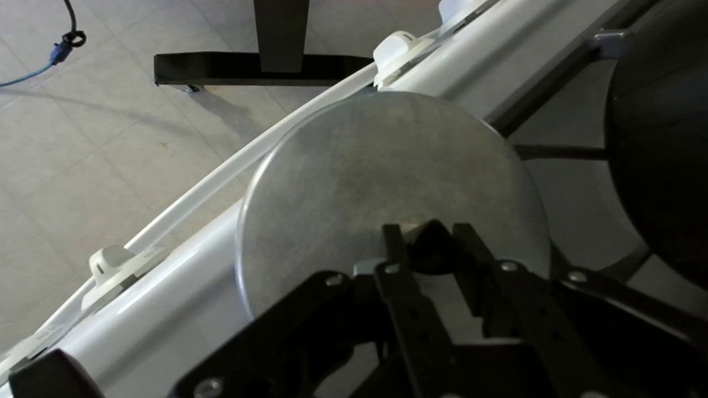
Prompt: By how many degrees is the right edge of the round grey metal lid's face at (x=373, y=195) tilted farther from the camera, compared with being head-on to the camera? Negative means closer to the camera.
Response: 9

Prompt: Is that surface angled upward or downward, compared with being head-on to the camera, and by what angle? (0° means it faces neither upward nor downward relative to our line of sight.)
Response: up by 6°

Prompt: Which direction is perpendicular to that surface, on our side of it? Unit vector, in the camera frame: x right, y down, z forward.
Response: x=0.11, y=-0.10, z=-0.99

